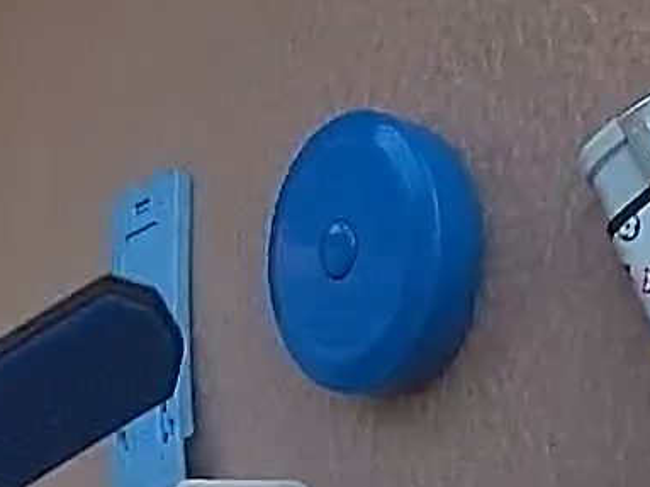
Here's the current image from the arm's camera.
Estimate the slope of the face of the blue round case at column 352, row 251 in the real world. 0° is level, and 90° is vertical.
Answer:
2 degrees
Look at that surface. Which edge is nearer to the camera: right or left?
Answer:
the right edge
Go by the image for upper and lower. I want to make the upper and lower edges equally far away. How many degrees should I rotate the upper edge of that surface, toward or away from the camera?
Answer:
turn it toward the camera by 8 degrees
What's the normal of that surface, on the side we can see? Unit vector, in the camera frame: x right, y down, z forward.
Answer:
x=-0.77, y=-0.10, z=-0.64
